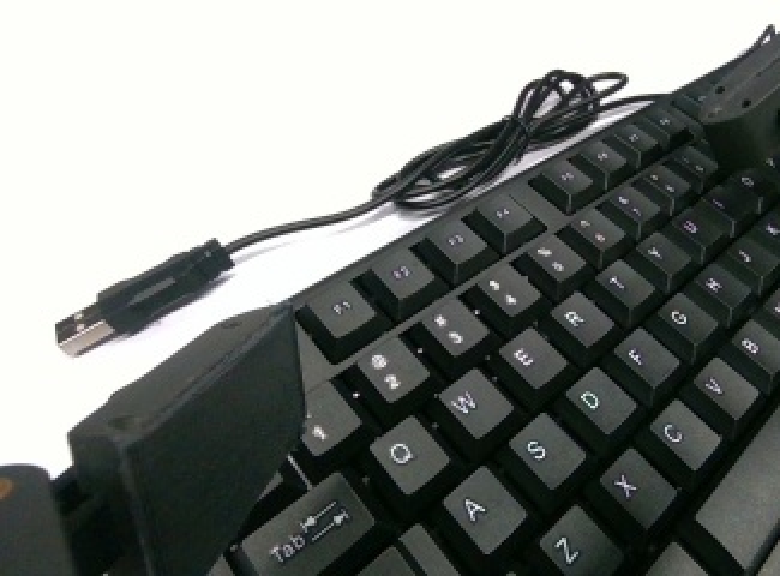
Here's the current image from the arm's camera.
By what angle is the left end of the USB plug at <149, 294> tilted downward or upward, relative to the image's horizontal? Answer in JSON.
{"direction": "down", "degrees": 29}
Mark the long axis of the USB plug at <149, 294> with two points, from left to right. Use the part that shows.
<59, 344> and <226, 251>
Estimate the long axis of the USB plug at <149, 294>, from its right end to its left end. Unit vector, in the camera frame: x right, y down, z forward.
[-0.81, 0.55, -0.22]
